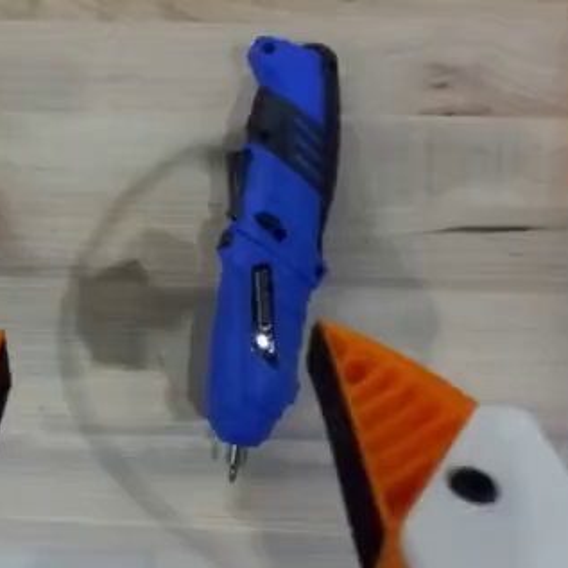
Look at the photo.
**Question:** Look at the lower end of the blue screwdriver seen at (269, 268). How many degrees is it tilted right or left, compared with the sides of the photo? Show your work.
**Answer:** Ends: lower (231, 481); upper (308, 41)
Result: left by 10°

